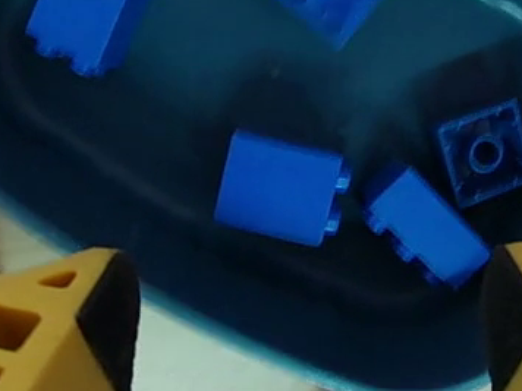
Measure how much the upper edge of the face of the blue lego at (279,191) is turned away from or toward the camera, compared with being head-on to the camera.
Toward the camera by 12°.
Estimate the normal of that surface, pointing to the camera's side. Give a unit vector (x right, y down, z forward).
(-0.04, 0.21, -0.98)
